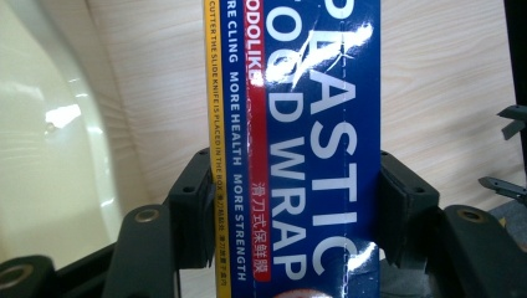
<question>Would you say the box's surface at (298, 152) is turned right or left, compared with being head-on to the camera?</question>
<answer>Right</answer>
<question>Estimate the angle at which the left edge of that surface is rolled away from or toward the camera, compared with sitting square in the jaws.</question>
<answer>5 degrees toward</answer>
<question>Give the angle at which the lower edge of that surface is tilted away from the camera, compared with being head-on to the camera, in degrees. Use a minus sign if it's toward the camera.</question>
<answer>5</answer>
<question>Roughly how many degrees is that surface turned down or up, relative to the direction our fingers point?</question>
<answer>13 degrees up</answer>
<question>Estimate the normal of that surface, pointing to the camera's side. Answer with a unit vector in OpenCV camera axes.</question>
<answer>[0.08, 0.07, -0.99]</answer>
